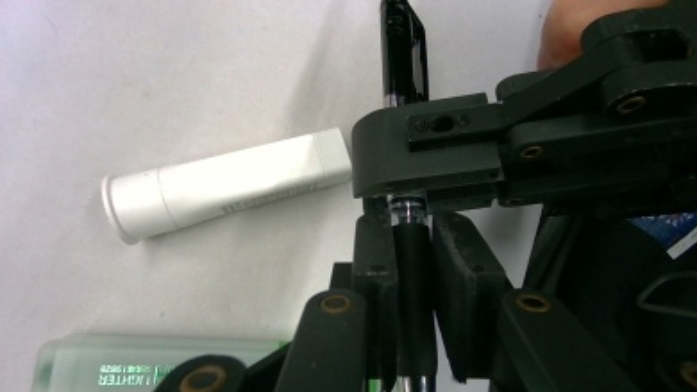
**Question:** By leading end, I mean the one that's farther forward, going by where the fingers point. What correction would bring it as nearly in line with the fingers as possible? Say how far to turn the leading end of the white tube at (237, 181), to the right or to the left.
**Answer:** Turn it left by 71°.

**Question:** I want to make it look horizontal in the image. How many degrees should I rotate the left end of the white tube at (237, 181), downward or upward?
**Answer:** Turn it up by 16°.

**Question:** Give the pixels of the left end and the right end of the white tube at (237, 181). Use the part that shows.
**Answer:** (108, 217) and (346, 150)

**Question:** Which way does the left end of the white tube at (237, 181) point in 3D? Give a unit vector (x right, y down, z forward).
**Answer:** (-0.94, 0.29, -0.18)

